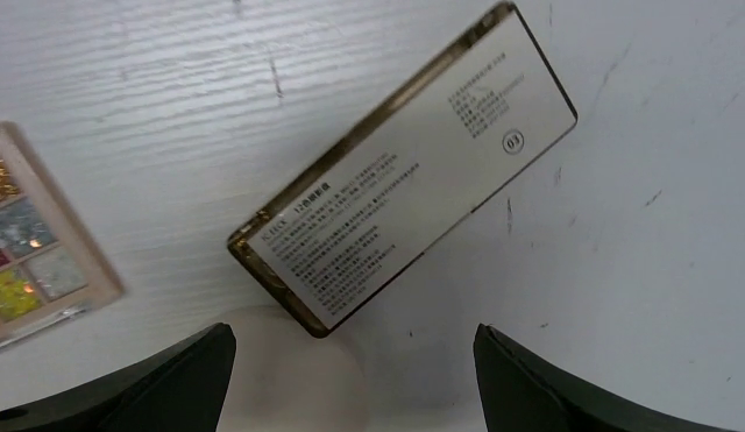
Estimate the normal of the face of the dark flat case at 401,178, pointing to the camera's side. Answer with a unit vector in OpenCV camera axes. (0.18, 0.16, -0.97)
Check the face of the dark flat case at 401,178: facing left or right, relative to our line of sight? Right
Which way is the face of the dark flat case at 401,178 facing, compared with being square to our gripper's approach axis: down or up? Up
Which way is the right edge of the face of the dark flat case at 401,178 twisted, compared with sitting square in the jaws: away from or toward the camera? Away from the camera
